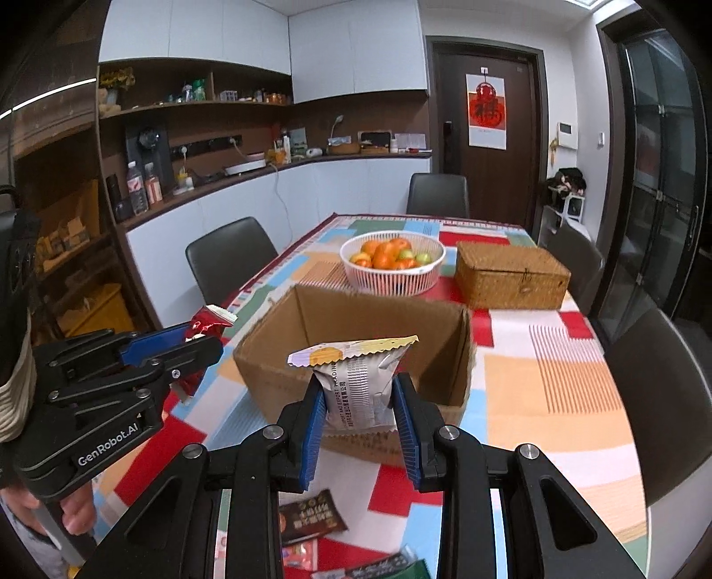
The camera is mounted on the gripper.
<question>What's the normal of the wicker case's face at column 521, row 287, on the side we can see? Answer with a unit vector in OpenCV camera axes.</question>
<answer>[-0.13, 0.48, -0.87]</answer>
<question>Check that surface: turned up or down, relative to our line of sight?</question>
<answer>Down</answer>
